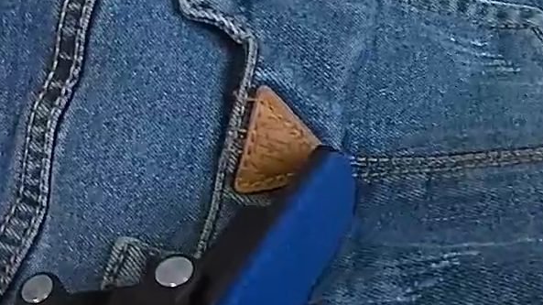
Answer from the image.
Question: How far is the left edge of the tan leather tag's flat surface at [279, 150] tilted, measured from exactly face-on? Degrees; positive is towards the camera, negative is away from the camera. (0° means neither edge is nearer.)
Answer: 4

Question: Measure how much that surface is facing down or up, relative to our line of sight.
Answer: Up by 17 degrees.

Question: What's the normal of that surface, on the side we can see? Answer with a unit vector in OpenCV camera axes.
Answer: [0.05, -0.29, -0.96]

